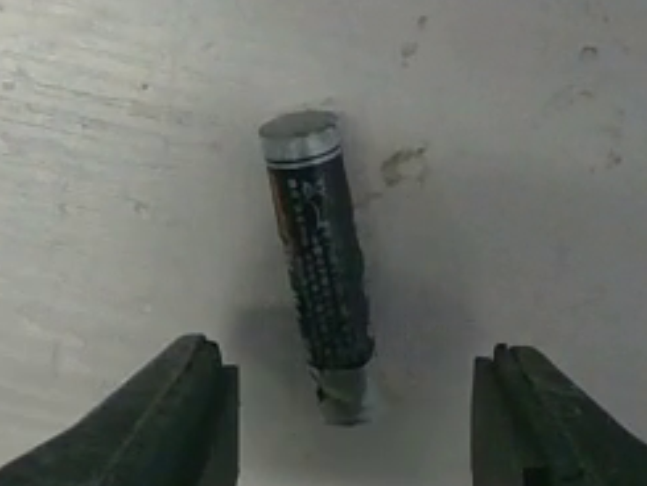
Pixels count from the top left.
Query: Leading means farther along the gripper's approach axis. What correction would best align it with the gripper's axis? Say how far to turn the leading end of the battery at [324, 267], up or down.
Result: turn it 63 degrees down
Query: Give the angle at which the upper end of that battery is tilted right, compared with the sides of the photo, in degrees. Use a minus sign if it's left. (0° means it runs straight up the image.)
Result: -11
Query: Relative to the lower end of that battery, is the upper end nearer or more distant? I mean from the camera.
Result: nearer
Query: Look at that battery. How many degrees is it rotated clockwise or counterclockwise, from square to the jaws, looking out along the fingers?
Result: 10 degrees counterclockwise
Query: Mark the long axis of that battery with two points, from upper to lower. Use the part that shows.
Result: [294, 112] and [354, 423]
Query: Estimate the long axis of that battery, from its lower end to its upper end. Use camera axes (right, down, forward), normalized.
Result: [-0.17, -0.90, -0.40]
